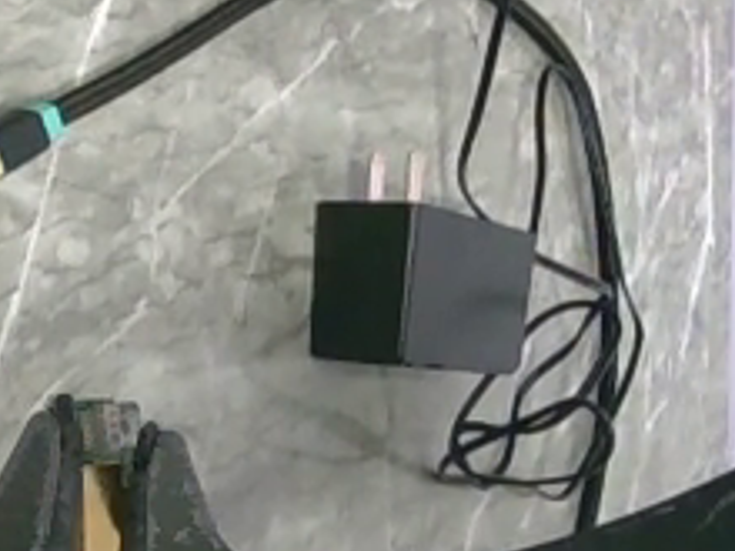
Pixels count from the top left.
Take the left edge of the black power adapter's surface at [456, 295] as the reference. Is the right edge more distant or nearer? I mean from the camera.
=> more distant
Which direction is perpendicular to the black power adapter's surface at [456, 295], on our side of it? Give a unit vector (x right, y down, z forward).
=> (0.83, 0.08, -0.55)
